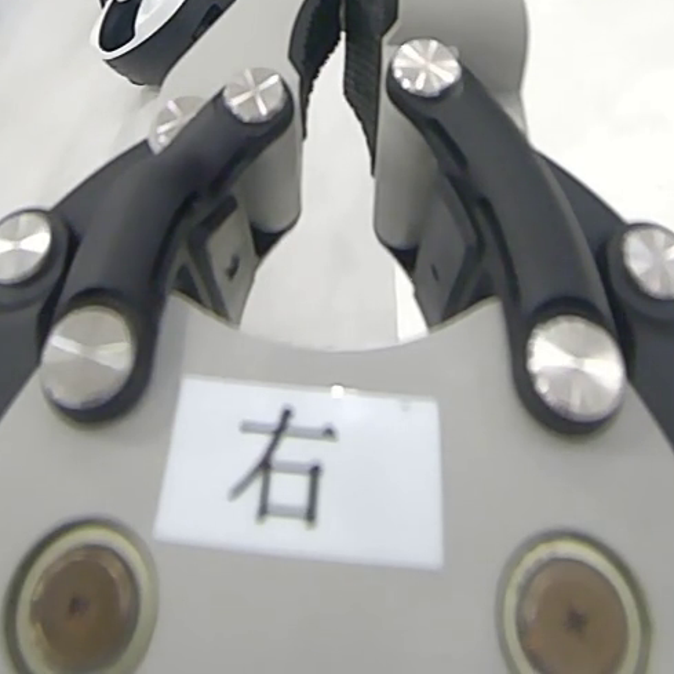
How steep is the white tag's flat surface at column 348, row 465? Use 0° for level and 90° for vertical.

42 degrees.

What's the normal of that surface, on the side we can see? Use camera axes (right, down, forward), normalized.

[0.00, -0.25, -0.97]

